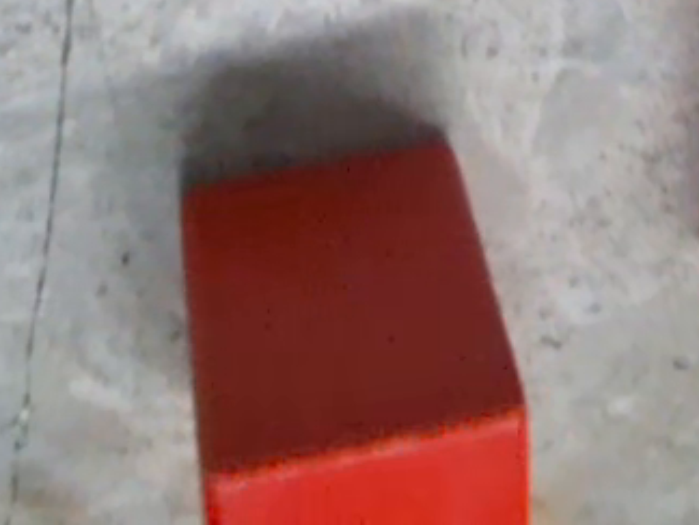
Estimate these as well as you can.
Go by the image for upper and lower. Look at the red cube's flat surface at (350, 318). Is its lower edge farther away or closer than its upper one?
Closer.

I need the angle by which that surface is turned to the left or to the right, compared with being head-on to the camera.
Left by 3°.

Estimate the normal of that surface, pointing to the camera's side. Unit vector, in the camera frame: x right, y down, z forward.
x=-0.04, y=-0.65, z=-0.76

